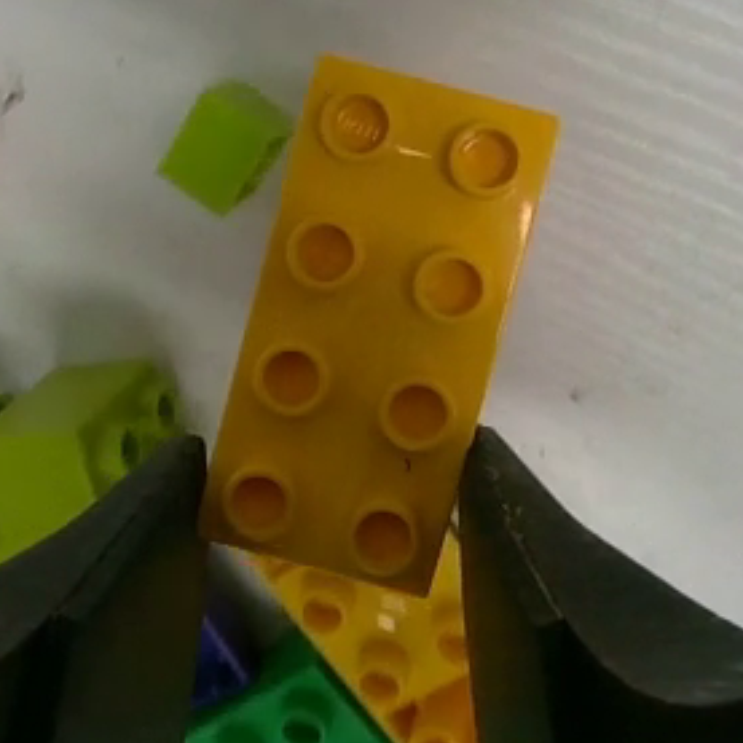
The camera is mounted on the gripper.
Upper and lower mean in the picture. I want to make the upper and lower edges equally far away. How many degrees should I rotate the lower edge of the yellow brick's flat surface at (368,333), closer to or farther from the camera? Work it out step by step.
Normal (right, down, forward): [-0.06, 0.11, -0.99]
Result: turn it 4° closer to the camera
